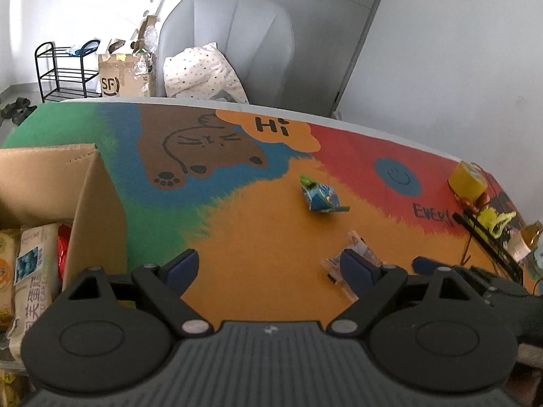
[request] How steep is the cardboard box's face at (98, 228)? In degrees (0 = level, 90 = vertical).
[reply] 84°
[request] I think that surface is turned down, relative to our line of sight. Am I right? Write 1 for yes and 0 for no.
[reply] 0
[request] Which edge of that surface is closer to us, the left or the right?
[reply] left
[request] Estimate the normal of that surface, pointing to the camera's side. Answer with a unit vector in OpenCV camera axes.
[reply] [0.96, -0.10, 0.27]
